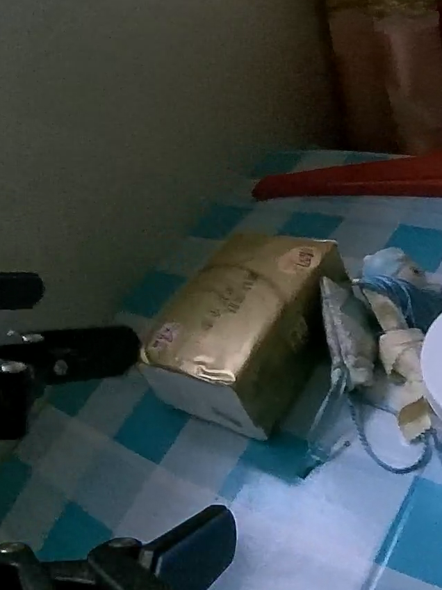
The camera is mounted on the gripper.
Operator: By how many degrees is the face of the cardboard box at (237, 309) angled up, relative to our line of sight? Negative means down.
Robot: 48
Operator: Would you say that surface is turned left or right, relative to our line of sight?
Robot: Left.
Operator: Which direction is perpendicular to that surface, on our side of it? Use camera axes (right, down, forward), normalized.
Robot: (-0.37, -0.71, -0.60)
